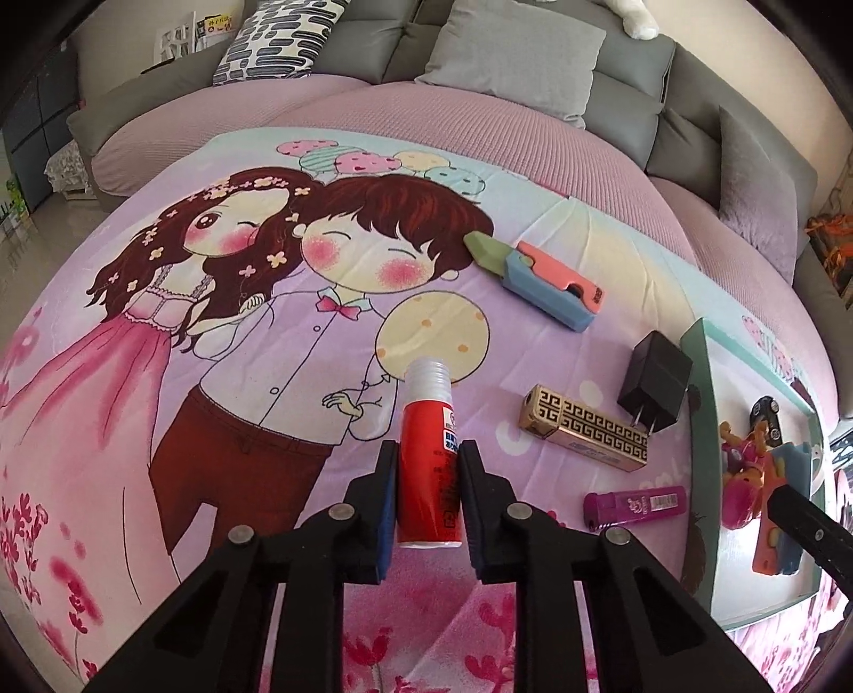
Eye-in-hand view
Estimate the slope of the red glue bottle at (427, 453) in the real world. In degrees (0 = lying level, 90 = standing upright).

7°

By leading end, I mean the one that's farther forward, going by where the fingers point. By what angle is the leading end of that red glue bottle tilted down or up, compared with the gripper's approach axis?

Up by 38°

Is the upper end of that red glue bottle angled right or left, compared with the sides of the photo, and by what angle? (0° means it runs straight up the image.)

Left by 1°

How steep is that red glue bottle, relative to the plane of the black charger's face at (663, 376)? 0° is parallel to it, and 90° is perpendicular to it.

13°

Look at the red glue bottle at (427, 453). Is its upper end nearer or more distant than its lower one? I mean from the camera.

More distant

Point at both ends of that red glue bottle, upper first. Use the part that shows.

(426, 357) and (429, 548)

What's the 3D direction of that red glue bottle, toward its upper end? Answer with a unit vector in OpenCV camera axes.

[-0.01, -0.76, 0.65]

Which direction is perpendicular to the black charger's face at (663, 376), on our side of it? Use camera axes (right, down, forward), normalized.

[0.01, -0.46, -0.89]

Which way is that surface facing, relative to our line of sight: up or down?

Up

